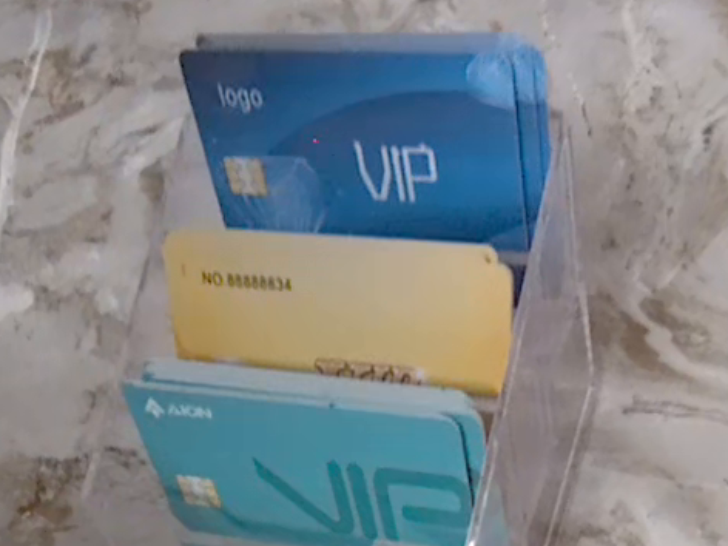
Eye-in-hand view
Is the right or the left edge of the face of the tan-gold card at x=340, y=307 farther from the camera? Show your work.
Normal (right, down, forward): [-0.48, 0.04, -0.88]
Result: left
